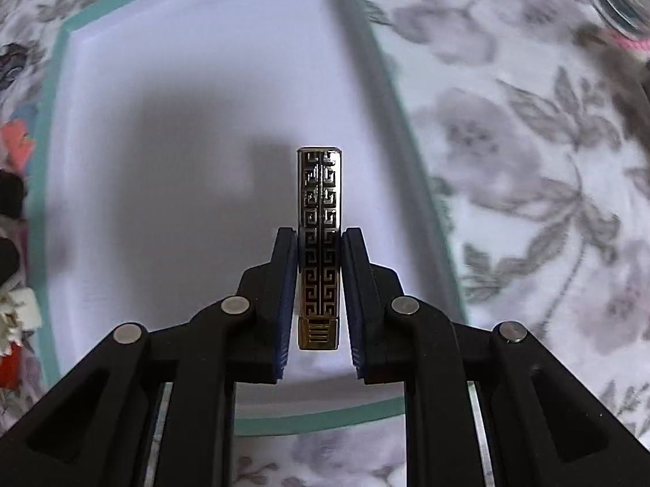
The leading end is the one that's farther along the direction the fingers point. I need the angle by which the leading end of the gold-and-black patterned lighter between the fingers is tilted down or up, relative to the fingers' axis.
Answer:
72° up
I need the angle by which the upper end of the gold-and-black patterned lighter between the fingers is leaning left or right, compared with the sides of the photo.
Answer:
0°
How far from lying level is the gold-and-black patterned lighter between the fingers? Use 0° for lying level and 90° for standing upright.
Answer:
19°
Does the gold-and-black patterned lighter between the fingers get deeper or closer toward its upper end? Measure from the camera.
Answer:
Closer
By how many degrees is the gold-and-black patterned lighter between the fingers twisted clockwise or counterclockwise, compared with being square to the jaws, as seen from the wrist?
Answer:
0°
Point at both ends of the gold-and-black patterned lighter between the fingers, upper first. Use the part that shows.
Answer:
(319,147) and (319,350)
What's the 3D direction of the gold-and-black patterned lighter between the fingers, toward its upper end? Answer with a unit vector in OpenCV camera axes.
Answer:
(0.00, -0.97, -0.23)
